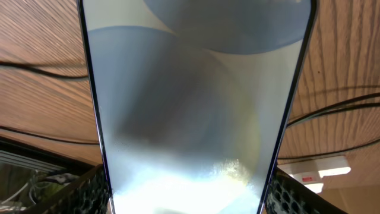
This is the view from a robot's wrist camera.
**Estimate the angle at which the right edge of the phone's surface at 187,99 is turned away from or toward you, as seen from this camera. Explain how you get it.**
Normal (right, down, forward): (-0.02, 0.35, -0.94)
Result: Toward me by 2 degrees

